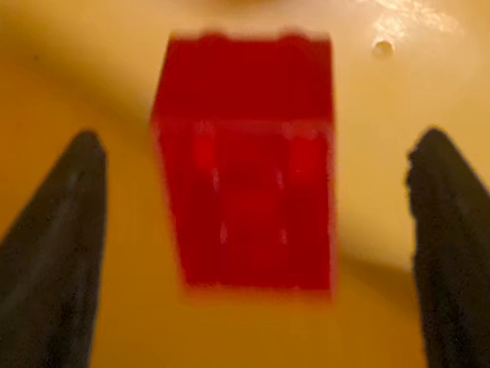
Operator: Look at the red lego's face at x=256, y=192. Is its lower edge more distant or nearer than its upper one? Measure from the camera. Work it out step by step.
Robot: Normal (right, down, forward): (-0.04, 0.76, -0.65)
Result: More distant
